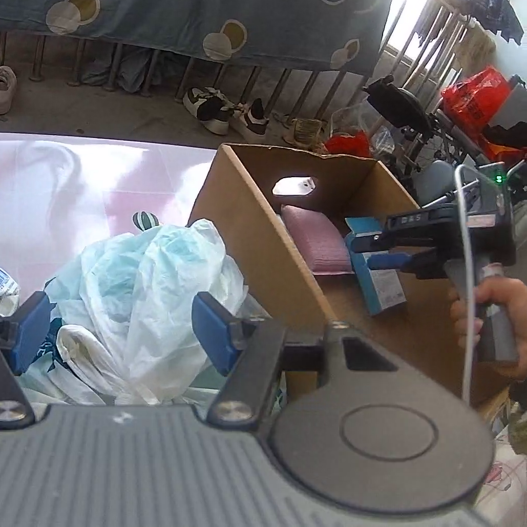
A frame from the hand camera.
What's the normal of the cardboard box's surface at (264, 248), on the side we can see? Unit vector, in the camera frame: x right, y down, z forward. x=-0.76, y=0.04, z=-0.65
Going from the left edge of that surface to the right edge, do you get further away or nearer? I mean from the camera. Nearer
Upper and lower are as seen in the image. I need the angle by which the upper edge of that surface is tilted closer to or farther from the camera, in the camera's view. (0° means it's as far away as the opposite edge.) Closer by 2 degrees
